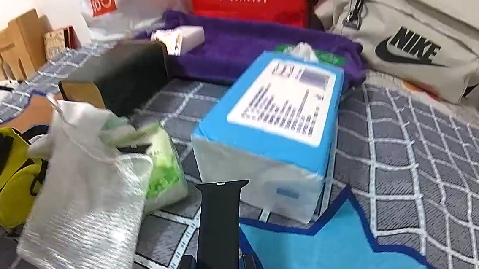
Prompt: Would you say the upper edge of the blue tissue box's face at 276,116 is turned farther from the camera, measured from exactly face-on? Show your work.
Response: Normal (right, down, forward): (-0.01, -0.75, -0.66)
Result: Yes

